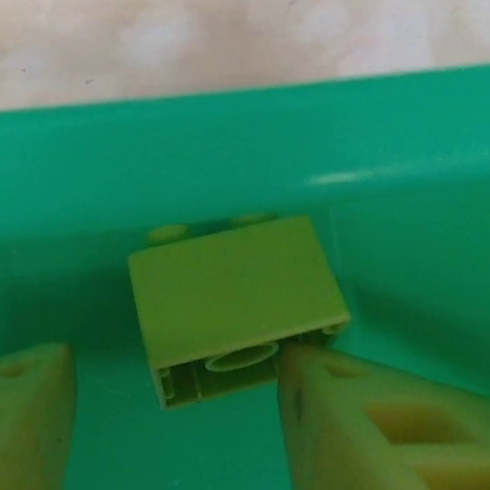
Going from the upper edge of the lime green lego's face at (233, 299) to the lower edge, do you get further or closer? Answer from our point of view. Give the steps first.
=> Normal (right, down, forward): [0.06, -0.34, -0.94]
Result: closer
